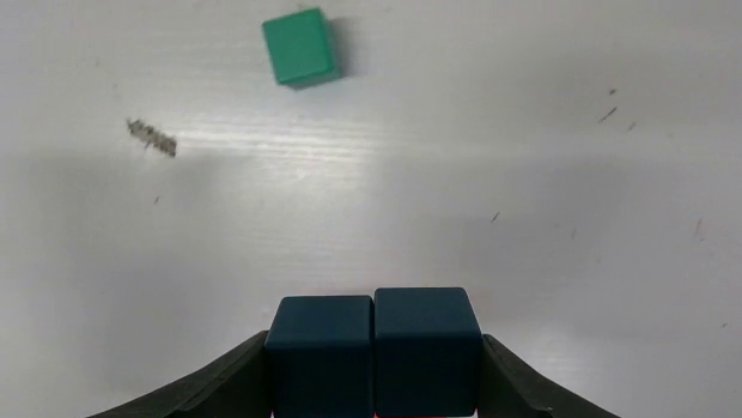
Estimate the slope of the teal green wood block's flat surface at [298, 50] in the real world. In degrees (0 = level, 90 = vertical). 1 degree
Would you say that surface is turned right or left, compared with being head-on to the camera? left
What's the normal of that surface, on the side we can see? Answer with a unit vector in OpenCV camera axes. x=-0.09, y=0.14, z=-0.99
